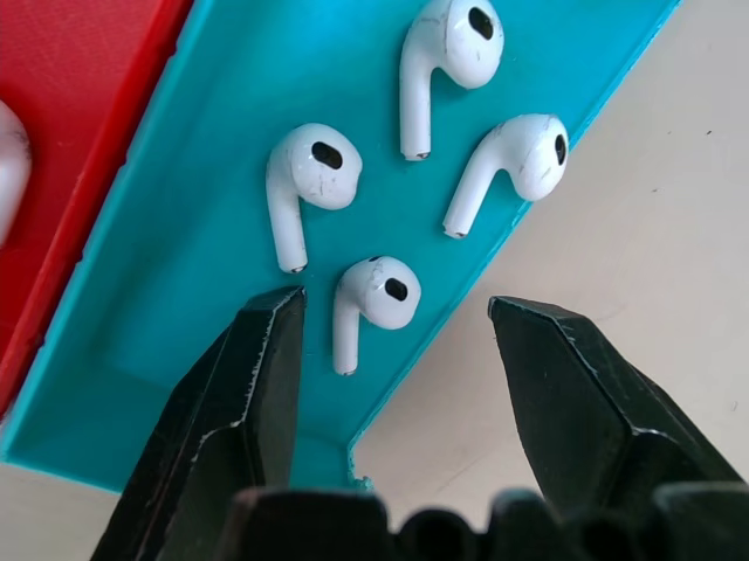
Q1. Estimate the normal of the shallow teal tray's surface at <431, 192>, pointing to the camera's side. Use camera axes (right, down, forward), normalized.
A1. (0.19, 0.38, -0.91)

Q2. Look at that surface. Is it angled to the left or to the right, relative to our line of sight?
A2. Right

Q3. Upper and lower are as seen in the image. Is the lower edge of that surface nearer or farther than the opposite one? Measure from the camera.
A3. Farther

